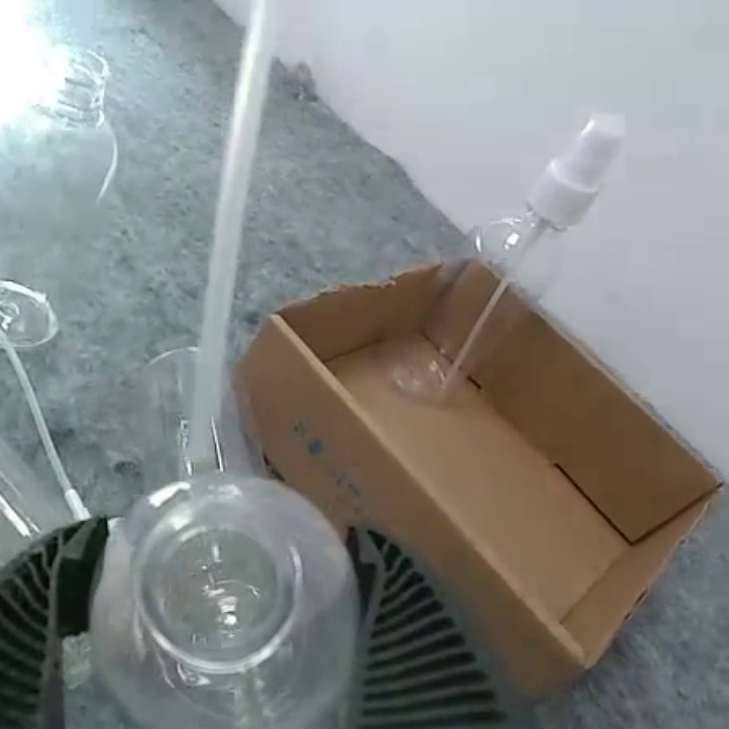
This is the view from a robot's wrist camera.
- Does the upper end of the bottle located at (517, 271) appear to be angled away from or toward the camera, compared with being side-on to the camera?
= Toward.
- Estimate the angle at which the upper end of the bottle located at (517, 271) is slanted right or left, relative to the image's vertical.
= 30 degrees right.
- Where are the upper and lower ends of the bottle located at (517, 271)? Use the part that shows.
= (611, 111) and (435, 410)
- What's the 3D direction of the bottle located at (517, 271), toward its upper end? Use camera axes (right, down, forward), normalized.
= [0.27, -0.64, -0.72]
